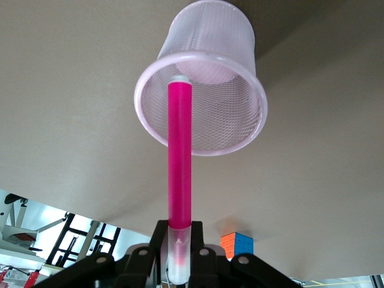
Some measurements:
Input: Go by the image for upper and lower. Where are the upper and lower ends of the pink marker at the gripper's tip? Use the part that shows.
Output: <179, 75> and <180, 284>
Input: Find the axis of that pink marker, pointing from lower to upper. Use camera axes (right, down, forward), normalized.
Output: [0.01, -0.99, -0.14]
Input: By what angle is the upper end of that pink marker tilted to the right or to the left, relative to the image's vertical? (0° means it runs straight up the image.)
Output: 0°
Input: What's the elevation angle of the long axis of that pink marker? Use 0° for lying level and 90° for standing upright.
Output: 43°
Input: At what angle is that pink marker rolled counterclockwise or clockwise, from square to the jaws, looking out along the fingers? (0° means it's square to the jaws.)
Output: 2° CW
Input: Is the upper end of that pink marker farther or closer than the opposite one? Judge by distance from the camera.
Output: closer
